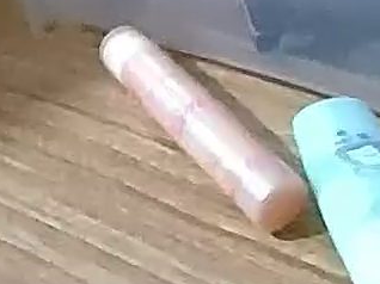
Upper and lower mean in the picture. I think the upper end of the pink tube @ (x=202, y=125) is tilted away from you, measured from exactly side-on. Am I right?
yes
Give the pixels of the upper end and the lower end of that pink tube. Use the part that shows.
(x=109, y=33) and (x=294, y=220)
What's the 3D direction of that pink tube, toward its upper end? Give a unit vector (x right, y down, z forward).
(-0.51, -0.55, 0.66)
